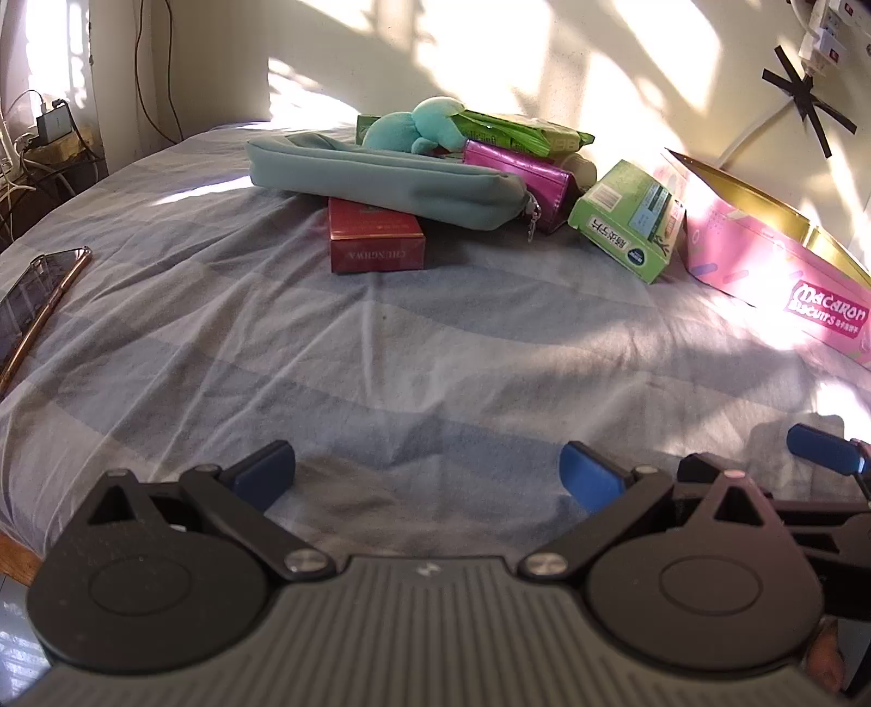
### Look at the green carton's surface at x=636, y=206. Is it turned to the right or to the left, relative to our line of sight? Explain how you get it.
Normal (right, down, forward): x=0.20, y=-0.49, z=-0.85
Result: To the right

